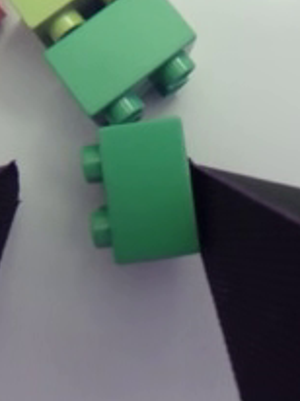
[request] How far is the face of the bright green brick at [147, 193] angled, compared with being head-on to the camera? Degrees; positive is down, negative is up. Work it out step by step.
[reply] Normal (right, down, forward): (0.08, 0.15, -0.99)
Result: 8
